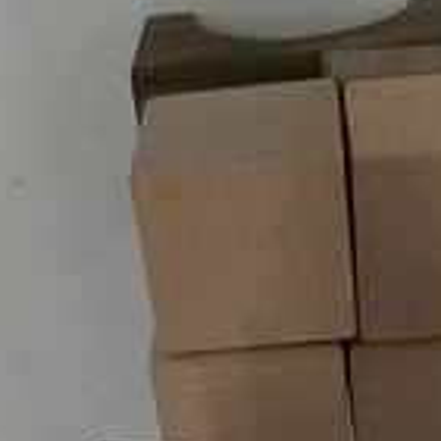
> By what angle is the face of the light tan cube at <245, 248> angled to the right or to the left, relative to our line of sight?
3 degrees left
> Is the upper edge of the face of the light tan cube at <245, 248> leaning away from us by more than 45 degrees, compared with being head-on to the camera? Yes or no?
no
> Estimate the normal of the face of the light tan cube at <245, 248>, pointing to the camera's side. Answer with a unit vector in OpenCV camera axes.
(-0.07, 0.38, -0.92)
